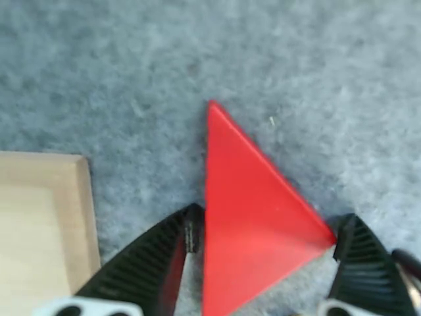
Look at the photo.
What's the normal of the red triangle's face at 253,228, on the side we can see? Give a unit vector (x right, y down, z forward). (-0.10, 0.34, -0.94)
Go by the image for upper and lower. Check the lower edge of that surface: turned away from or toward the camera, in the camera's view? away from the camera
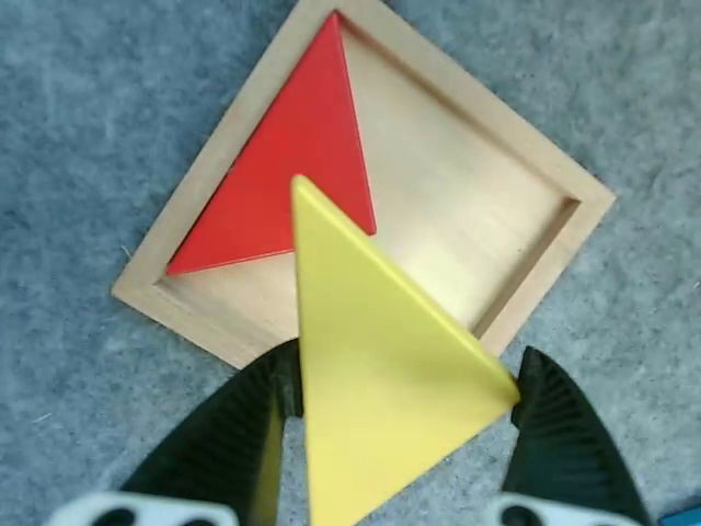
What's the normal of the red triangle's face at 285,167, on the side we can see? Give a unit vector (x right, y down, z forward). (0.08, 0.19, -0.98)
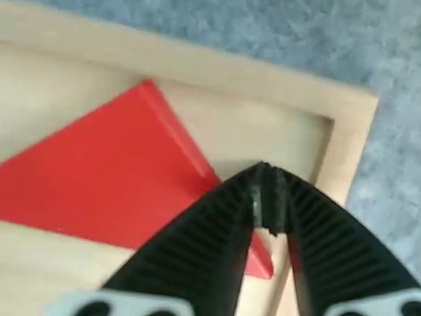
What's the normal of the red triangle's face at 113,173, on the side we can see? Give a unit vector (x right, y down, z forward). (-0.13, 0.46, -0.88)
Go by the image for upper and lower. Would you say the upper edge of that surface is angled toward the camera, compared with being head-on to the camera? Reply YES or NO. YES
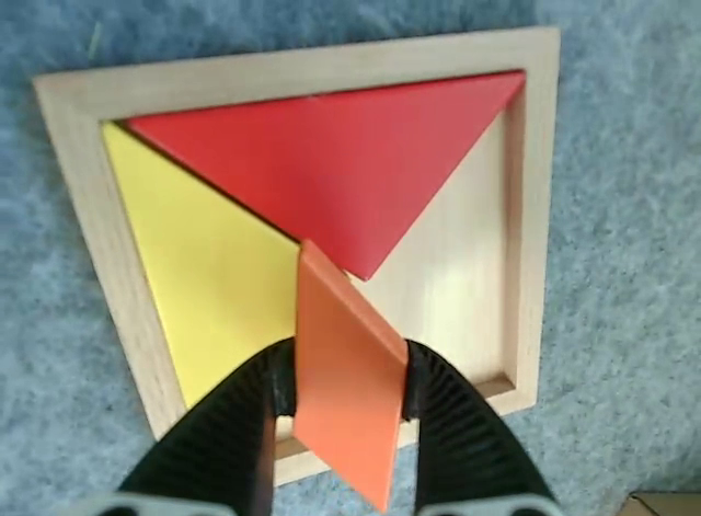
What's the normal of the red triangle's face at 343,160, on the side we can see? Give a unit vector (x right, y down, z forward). (0.29, 0.33, -0.90)
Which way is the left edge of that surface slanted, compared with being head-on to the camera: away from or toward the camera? toward the camera
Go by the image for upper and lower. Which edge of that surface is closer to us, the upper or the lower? the upper edge
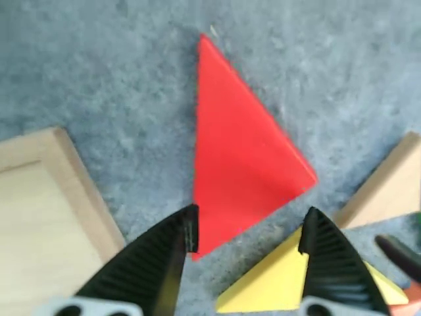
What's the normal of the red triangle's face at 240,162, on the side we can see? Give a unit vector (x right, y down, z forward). (-0.13, 0.44, -0.89)
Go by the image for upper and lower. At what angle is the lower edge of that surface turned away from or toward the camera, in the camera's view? away from the camera by 27 degrees
